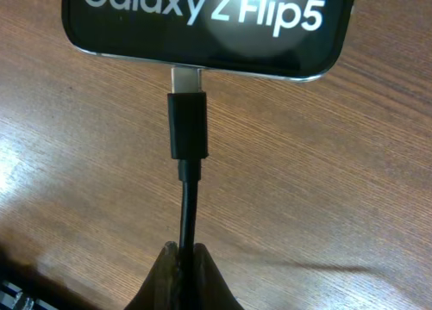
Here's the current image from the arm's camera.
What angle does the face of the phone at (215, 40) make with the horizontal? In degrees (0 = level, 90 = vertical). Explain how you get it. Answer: Normal (right, down, forward): x=-0.10, y=0.27, z=-0.96
Up: x=-0.05, y=0.00, z=-1.00
Result: 16°
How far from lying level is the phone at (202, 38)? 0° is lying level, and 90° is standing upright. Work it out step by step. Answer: Ends: left (63, 31); right (343, 46)
Axis, right to left (right, down, forward): x=-0.99, y=-0.12, z=0.07
Up: x=-0.05, y=0.00, z=-1.00
Result: 1°
